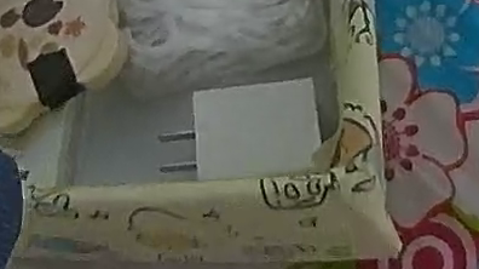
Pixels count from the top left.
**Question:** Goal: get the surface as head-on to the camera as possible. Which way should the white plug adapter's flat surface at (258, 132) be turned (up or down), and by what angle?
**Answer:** turn it down by 23°

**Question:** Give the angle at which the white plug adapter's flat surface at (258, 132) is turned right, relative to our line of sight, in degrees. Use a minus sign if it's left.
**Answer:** -8

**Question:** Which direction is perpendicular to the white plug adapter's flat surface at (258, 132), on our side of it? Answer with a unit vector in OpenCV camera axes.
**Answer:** [-0.15, -0.39, -0.91]

